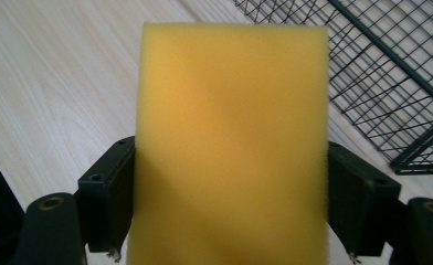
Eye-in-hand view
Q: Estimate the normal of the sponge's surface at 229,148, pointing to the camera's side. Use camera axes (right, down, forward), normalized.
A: (0.04, -0.04, -1.00)
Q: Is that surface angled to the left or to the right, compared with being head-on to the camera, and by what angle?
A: 5 deg right
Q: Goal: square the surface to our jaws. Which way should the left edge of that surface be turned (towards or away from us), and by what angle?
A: Turn it 2 deg towards us
